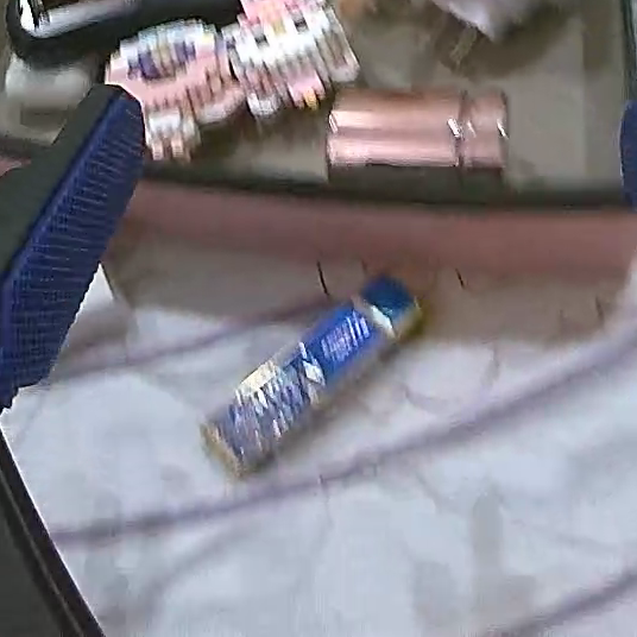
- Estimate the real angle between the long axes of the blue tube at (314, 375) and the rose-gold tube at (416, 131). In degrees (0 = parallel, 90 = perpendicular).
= 51 deg
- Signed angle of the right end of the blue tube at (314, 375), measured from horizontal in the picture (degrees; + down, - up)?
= -39
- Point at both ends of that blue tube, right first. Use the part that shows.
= (411, 291) and (214, 453)
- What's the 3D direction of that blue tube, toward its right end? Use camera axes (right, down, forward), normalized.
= x=0.74, y=-0.67, z=0.04
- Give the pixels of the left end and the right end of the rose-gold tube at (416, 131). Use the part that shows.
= (325, 128) and (508, 133)
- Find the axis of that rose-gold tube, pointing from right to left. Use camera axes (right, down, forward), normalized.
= x=-0.96, y=-0.11, z=0.27
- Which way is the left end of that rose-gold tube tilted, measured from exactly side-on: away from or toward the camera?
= Away
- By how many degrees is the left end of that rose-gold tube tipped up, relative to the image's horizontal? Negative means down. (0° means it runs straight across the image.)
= 1
